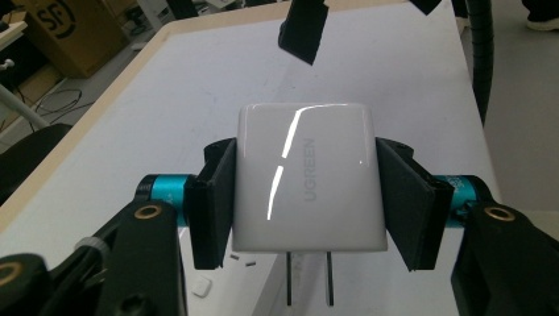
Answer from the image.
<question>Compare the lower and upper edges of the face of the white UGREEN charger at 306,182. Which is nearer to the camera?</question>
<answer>The lower edge</answer>
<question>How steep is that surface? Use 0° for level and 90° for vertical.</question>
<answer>26 deg</answer>
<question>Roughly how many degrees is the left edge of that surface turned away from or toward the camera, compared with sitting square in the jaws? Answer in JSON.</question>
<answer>{"direction": "away", "degrees": 2}</answer>
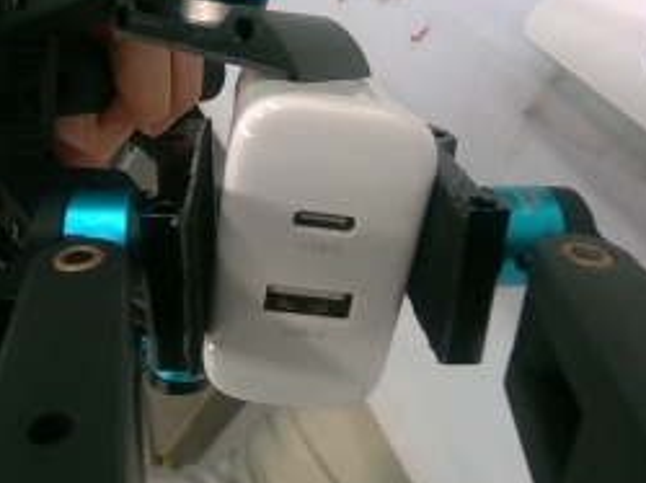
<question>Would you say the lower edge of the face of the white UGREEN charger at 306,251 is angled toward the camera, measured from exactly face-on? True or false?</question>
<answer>False</answer>
